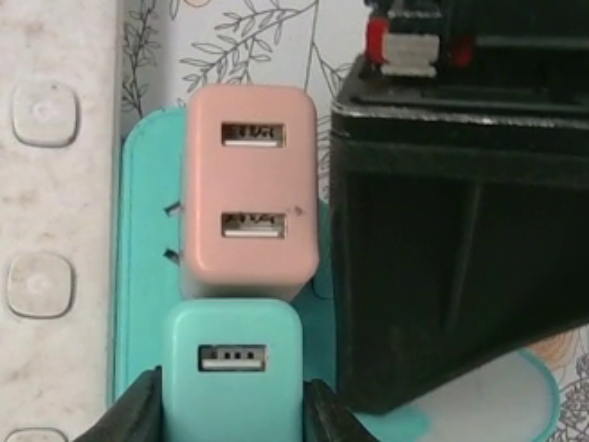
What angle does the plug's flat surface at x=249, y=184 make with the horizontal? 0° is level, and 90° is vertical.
13°
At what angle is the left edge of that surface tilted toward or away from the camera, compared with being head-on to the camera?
toward by 5°
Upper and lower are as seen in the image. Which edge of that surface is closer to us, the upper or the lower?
lower
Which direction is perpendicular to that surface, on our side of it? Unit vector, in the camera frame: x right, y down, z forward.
x=0.15, y=-0.26, z=-0.96
